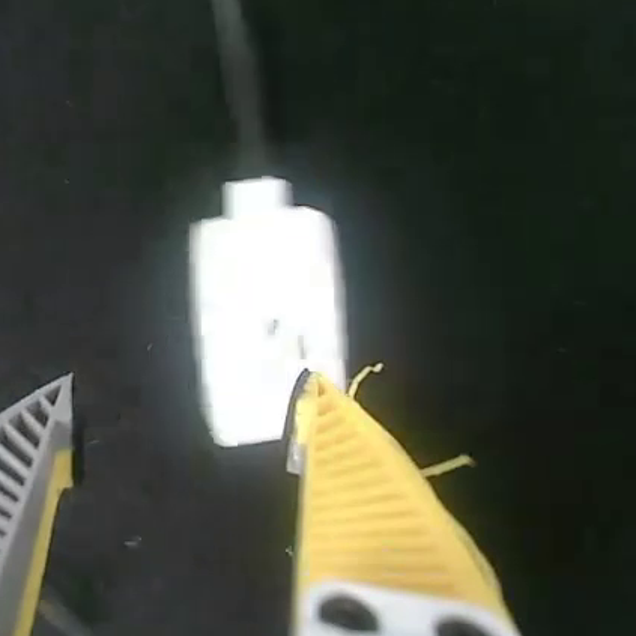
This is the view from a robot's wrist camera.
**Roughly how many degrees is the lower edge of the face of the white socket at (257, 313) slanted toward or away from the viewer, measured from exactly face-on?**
Away by 5 degrees

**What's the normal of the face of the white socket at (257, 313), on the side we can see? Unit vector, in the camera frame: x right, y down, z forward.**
x=0.22, y=0.10, z=-0.97

